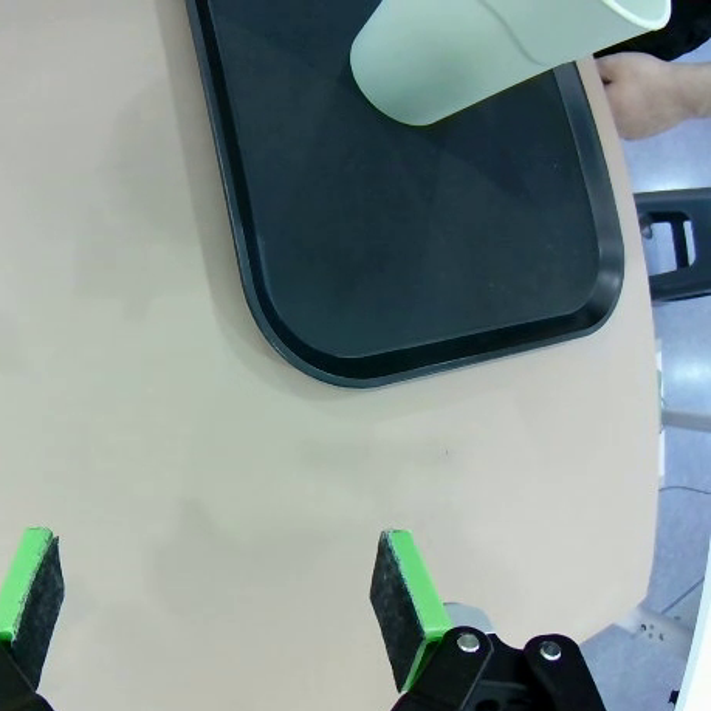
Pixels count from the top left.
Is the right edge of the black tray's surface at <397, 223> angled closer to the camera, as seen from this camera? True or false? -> False
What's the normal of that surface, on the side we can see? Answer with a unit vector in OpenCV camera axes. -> x=0.42, y=0.01, z=-0.91
